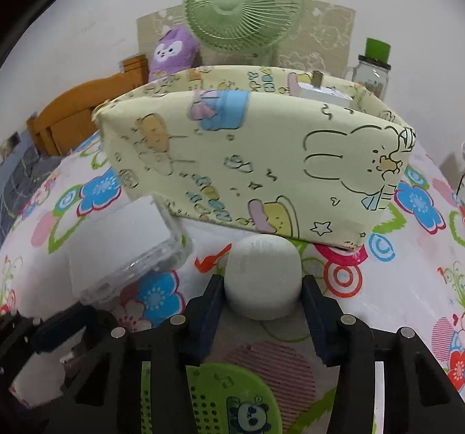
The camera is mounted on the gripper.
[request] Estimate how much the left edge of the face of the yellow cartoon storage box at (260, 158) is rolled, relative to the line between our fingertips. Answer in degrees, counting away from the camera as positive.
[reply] 11
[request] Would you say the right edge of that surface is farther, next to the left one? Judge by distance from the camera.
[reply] Nope
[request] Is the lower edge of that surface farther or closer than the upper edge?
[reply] Farther
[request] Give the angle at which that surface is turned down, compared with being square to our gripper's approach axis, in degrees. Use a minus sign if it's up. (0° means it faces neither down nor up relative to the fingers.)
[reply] 37
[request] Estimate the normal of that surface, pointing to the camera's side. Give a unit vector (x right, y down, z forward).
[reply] [-0.28, 0.73, -0.62]
